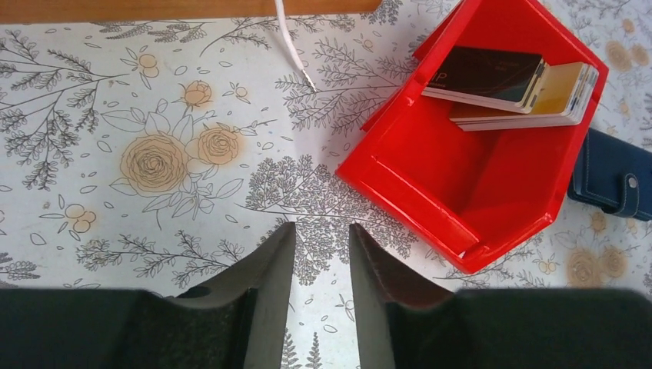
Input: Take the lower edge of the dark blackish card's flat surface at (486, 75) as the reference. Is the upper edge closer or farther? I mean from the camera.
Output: Farther.
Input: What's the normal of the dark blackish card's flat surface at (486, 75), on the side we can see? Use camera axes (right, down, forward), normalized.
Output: [-0.34, -0.49, -0.80]
